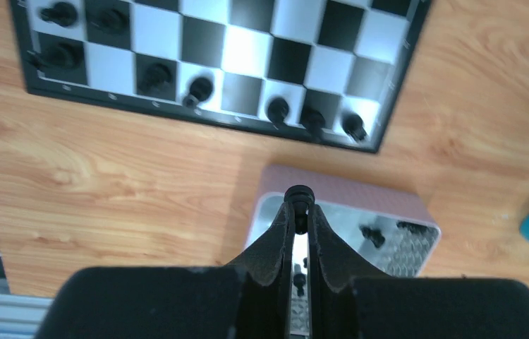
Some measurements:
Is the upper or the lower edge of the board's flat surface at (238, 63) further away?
Lower.

